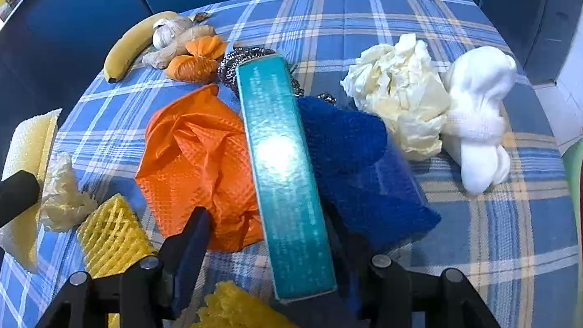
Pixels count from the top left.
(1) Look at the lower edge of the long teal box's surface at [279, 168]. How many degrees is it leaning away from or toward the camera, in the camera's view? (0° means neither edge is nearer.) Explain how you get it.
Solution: Normal (right, down, forward): (-0.09, -0.22, -0.97)
Result: 12 degrees toward
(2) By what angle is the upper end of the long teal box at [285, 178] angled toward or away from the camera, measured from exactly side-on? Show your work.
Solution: Ends: upper [259, 57]; lower [308, 298]
Axis, lower to upper (right, down, forward): (-0.21, -0.95, 0.23)
Result: 13 degrees away
